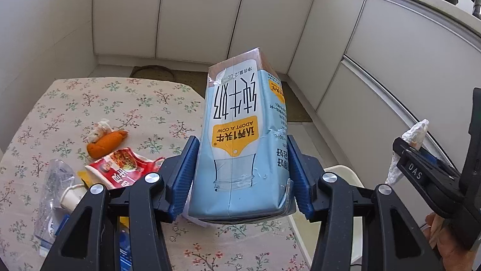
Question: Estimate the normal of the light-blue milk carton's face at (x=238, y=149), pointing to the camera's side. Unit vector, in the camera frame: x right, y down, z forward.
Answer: x=-0.41, y=-0.38, z=-0.83

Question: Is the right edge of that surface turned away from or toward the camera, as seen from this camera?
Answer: Toward.

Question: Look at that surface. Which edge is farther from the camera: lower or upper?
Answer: Upper.

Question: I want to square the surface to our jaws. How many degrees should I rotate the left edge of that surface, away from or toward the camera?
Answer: Turn it toward the camera by 24°.

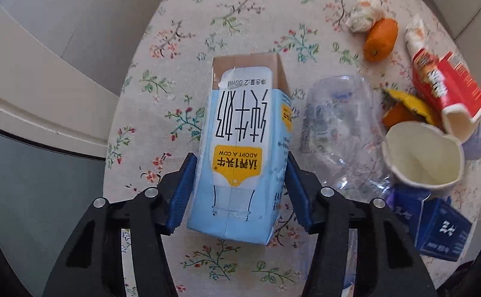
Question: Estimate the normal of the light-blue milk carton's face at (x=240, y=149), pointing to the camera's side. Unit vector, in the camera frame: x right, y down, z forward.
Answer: x=-0.27, y=-0.13, z=-0.95

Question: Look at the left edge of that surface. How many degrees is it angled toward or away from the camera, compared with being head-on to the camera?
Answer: Away by 16°.

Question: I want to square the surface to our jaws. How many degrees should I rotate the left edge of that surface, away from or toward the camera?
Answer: Turn it toward the camera by 16°.

